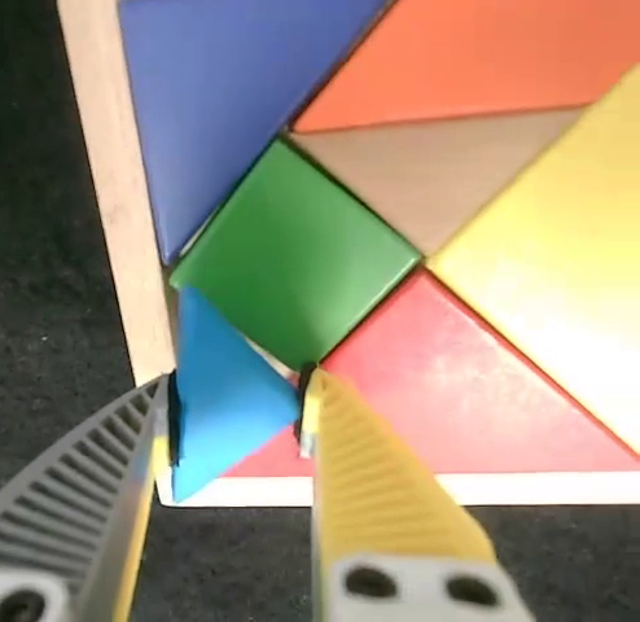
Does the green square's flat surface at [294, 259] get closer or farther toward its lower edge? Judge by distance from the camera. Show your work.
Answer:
Normal (right, down, forward): [0.03, 0.45, -0.89]
Result: Farther
